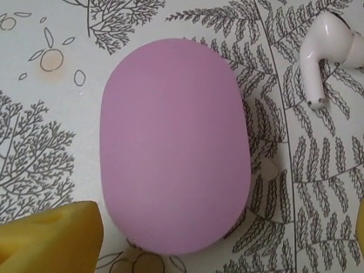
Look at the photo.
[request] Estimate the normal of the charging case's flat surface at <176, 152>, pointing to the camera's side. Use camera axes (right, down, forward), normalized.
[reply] (-0.13, -0.18, -0.98)
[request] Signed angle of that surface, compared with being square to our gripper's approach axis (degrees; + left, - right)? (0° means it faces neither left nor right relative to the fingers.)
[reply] 0
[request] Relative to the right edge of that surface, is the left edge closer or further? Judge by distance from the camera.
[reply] further
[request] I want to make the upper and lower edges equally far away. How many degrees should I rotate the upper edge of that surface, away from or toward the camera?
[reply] turn it 8 deg toward the camera
